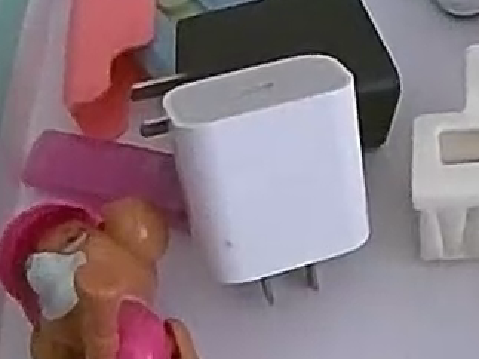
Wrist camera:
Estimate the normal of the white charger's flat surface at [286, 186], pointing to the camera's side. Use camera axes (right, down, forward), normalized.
(0.26, 0.40, -0.88)

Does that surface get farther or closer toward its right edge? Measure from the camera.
farther

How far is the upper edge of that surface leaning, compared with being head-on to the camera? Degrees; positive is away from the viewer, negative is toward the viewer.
-25

